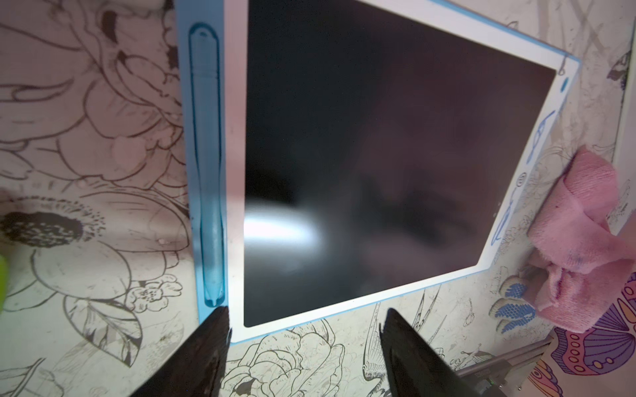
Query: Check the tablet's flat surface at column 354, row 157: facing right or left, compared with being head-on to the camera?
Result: right
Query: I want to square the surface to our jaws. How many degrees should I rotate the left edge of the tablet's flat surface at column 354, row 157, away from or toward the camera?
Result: turn it away from the camera by 22 degrees
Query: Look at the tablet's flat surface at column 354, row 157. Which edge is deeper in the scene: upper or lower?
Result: lower
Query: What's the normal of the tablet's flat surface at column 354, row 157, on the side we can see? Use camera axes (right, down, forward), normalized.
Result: [0.41, 0.39, -0.83]
